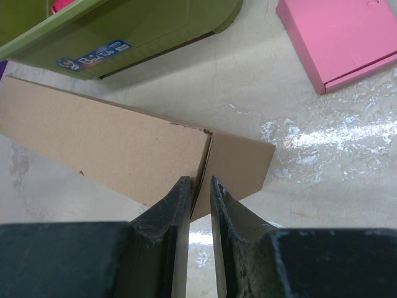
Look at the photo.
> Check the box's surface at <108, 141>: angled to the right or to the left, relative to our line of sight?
To the left.
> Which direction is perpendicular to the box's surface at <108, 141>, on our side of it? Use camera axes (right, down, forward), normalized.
(-0.46, -0.10, -0.88)
